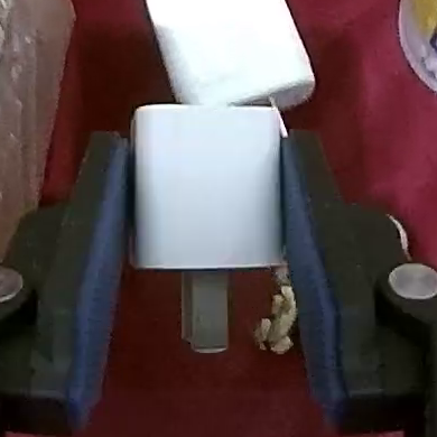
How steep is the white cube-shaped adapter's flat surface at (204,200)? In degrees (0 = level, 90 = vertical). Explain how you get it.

Normal (right, down, forward): x=0.05, y=0.11, z=-0.99
Up: x=0.00, y=-0.17, z=-0.98
Result: 17°.

